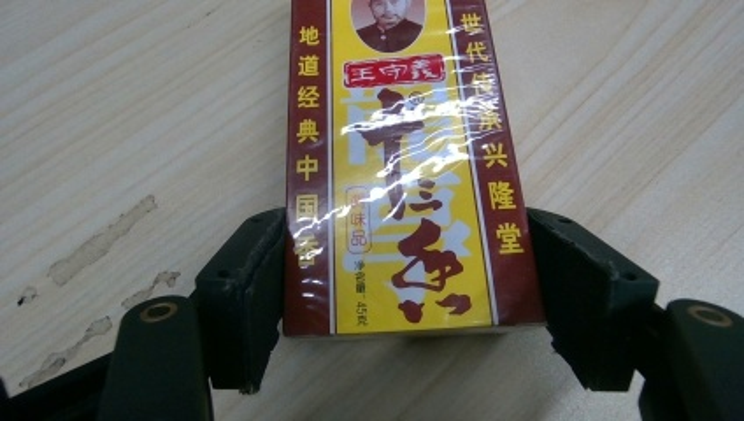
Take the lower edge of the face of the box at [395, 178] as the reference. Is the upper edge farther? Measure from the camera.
Yep.
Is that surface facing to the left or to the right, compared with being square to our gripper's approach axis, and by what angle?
Left by 5 degrees.
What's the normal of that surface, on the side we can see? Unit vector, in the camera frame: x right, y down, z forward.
x=-0.07, y=-0.30, z=-0.95
